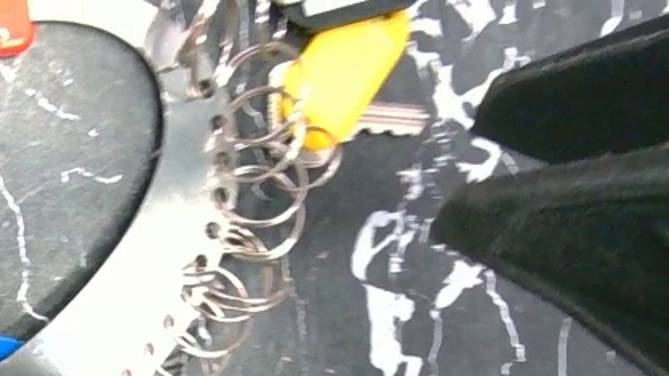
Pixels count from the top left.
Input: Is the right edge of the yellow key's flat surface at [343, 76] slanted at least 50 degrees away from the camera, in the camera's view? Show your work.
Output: Normal (right, down, forward): (0.56, -0.09, -0.83)
Result: No.
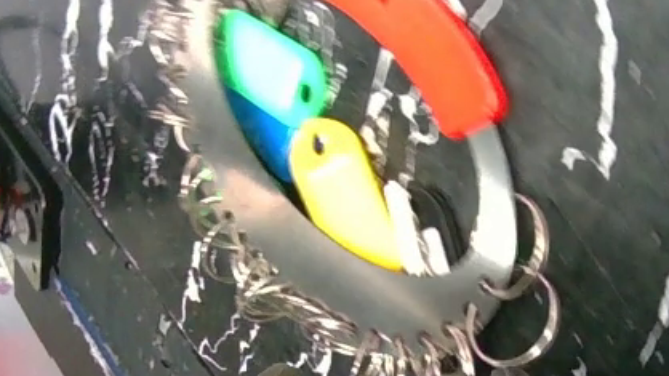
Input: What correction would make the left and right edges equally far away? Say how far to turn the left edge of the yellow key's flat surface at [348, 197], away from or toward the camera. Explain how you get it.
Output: Normal (right, down, forward): (-0.62, 0.05, -0.79)
Result: Turn it 37 degrees toward the camera.
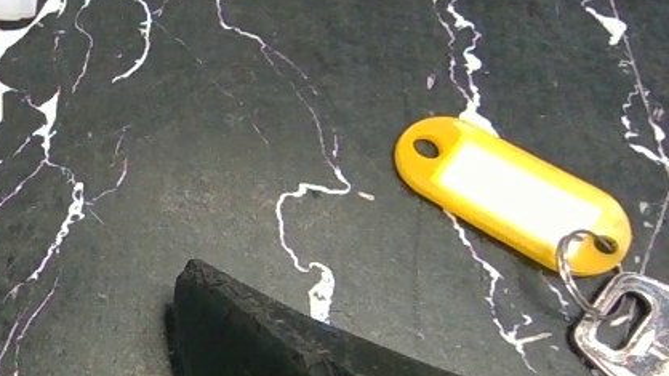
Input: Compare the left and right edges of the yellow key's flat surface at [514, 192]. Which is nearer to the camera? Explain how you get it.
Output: Normal (right, down, forward): (0.21, -0.35, -0.91)
Result: The left edge.
